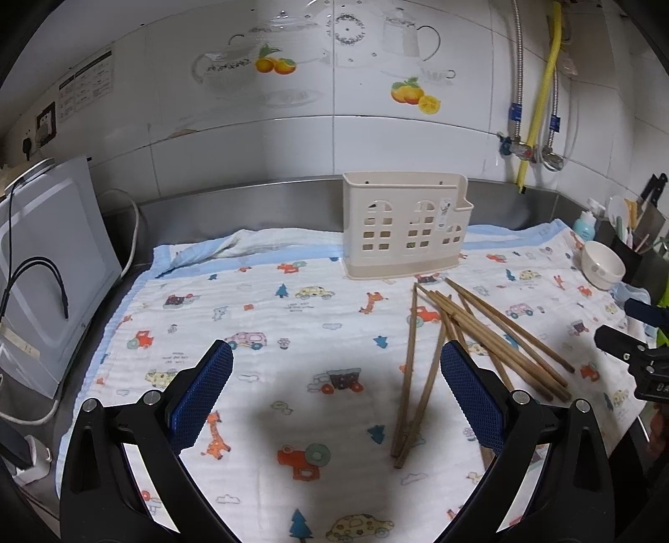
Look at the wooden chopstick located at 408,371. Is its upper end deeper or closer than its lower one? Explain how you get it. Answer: Ends: upper 415,283; lower 394,457
Axis, lower to upper (right, down, forward): x=0.28, y=-0.57, z=0.77
Result: Deeper
